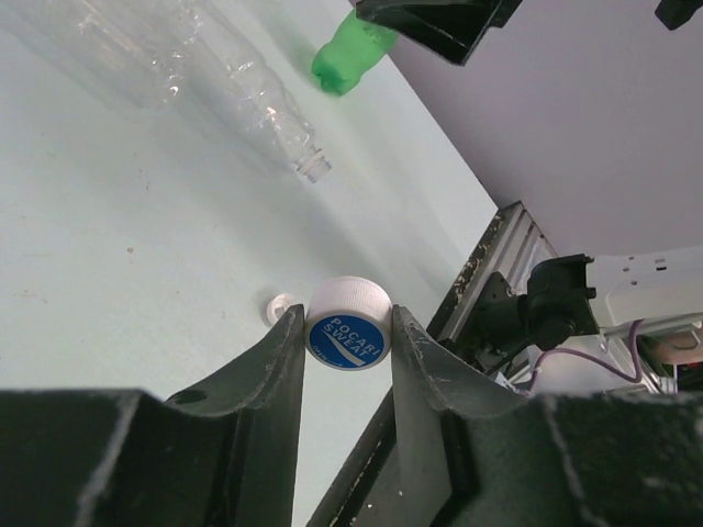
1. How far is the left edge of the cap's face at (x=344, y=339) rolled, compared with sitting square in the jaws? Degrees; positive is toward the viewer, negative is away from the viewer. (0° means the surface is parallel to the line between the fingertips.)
-5
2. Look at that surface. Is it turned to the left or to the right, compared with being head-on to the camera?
left
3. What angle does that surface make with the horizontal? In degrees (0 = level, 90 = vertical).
70°
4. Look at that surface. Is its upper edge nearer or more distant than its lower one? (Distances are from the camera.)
nearer
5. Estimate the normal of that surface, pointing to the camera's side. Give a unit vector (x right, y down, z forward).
x=-0.09, y=0.55, z=-0.83
